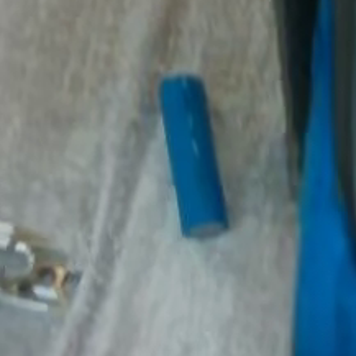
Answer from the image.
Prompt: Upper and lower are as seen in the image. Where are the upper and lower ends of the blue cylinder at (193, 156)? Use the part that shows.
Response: (178, 75) and (207, 236)

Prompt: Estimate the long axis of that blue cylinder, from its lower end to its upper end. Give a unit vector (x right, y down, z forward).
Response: (-0.14, -0.90, 0.41)

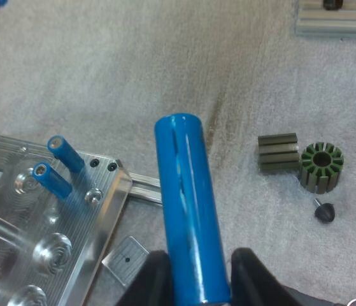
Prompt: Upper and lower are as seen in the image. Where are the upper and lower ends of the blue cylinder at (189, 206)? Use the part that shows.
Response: (176, 113) and (202, 305)

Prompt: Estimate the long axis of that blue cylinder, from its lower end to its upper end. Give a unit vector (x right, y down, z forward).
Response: (-0.11, -0.89, 0.45)

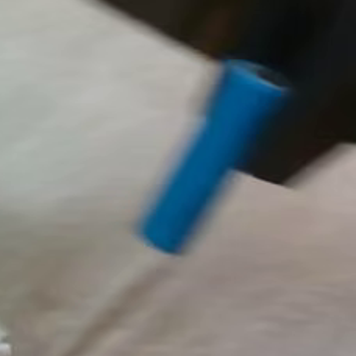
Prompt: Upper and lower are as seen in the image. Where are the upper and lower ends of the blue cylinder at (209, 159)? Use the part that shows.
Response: (266, 68) and (155, 246)

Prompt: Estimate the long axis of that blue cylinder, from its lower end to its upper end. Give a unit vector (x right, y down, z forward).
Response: (0.43, -0.76, -0.49)

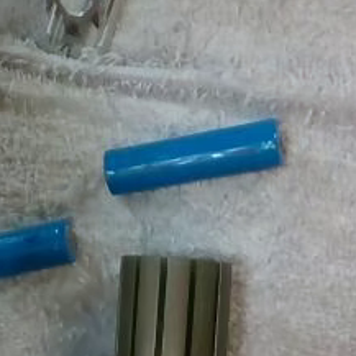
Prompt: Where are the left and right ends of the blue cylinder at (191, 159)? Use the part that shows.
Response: (104, 175) and (281, 142)

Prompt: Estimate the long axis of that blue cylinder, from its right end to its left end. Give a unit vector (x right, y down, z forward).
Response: (-0.97, 0.17, 0.16)

